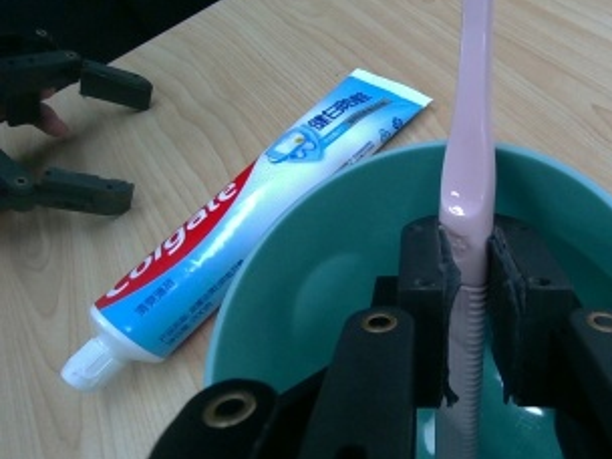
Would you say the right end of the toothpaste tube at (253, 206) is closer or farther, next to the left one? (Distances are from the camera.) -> Farther
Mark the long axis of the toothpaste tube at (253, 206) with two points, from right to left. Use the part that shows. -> (401, 63) and (69, 384)
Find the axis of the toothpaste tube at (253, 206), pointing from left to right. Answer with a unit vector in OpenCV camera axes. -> (0.65, -0.72, 0.26)
